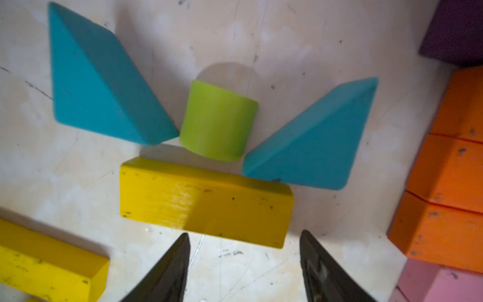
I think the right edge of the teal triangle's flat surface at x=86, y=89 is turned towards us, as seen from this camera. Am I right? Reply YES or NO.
YES
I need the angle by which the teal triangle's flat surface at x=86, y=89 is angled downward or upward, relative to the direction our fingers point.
Upward by 14°.
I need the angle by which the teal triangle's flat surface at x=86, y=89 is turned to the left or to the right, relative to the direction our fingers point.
To the left by 4°.
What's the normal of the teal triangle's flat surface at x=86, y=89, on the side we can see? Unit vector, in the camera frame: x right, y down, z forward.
[-0.08, 0.22, -0.97]
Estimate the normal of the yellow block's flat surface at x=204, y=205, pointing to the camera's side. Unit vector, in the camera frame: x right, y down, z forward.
[-0.07, 0.21, -0.97]
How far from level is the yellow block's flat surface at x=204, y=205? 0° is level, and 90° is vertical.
1°.
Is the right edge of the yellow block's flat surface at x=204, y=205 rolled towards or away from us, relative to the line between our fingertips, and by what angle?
Towards us by 3°.
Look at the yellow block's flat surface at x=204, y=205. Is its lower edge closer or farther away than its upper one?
Farther away.
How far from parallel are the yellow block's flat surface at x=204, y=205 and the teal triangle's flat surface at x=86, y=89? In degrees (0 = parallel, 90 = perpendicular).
1°.
